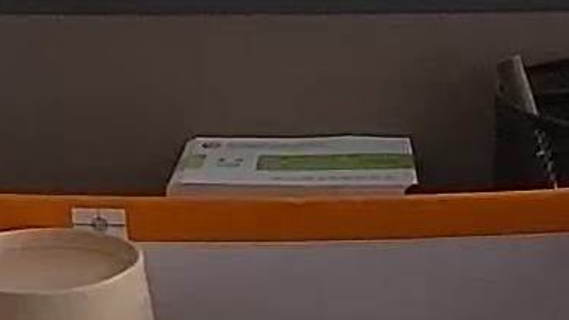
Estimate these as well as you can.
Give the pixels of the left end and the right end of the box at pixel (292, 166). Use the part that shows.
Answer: (168, 165) and (416, 165)
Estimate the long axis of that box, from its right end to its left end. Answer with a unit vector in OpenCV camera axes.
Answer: (-1.00, 0.00, 0.09)
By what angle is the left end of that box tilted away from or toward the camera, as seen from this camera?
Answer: Away from the camera by 5°
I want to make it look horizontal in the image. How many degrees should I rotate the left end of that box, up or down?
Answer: 0°
